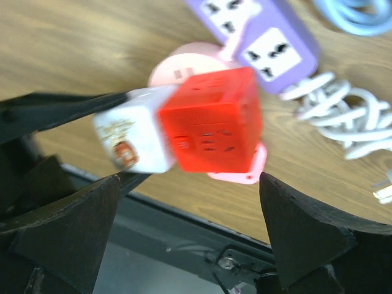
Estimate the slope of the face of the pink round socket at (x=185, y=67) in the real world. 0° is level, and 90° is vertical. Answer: 8°
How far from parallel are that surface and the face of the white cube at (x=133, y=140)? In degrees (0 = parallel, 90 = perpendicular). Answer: 2°
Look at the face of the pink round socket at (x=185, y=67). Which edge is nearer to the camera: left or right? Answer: the right edge
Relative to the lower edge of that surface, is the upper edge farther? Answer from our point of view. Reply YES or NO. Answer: NO
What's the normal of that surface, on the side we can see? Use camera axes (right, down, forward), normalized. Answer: [-0.31, 0.46, -0.83]
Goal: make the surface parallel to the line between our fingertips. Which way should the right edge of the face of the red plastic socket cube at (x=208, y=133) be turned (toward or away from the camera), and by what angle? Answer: turn it away from the camera by 14°
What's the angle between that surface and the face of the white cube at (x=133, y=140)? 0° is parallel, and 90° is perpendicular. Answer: 10°
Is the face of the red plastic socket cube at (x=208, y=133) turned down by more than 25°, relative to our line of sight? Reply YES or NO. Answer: YES
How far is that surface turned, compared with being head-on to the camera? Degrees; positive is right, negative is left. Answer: -14
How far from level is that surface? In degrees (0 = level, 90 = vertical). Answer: 7°
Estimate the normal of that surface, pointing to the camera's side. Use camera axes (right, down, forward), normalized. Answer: [-0.25, 0.58, -0.78]
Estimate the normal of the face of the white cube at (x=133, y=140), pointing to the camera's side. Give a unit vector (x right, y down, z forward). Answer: [-0.34, 0.45, -0.83]
